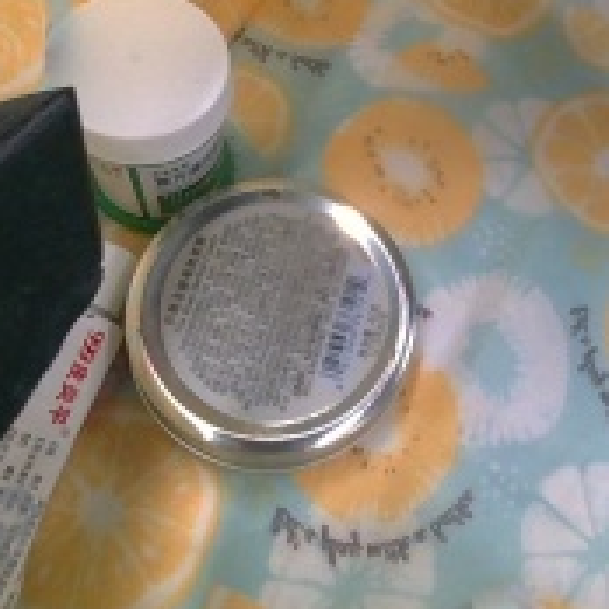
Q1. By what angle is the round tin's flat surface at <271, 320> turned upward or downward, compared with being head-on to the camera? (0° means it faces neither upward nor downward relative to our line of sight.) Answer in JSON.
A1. {"direction": "up", "degrees": 17}

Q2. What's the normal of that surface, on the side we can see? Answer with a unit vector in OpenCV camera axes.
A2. (0.03, -0.31, -0.95)

